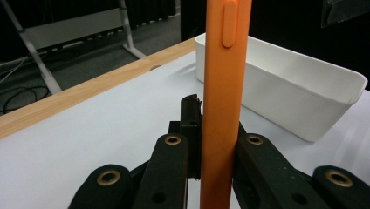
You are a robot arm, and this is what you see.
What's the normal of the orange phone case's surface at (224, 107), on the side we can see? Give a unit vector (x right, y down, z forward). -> x=-0.07, y=0.29, z=-0.95
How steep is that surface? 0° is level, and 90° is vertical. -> 64 degrees
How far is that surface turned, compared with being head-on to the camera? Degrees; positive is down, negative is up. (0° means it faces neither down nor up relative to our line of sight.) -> 18
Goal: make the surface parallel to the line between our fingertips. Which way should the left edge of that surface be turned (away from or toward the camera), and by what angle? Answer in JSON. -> {"turn": "toward", "degrees": 4}
